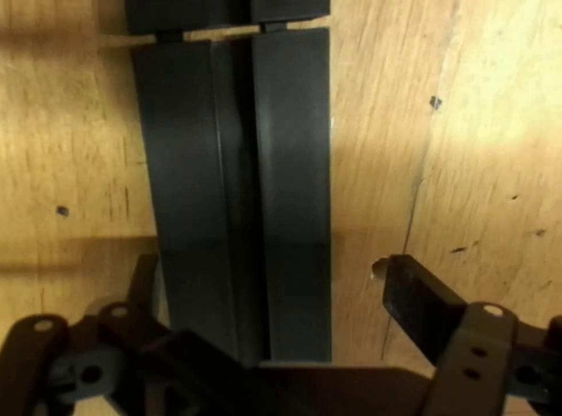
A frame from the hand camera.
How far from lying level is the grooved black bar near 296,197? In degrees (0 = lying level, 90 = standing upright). 1 degree
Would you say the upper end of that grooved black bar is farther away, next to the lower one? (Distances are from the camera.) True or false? false
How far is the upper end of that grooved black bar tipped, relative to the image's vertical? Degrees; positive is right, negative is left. -2
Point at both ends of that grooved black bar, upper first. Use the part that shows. 289,30 and 302,361
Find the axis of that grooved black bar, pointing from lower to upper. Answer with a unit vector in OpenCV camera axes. [-0.05, -0.94, -0.34]
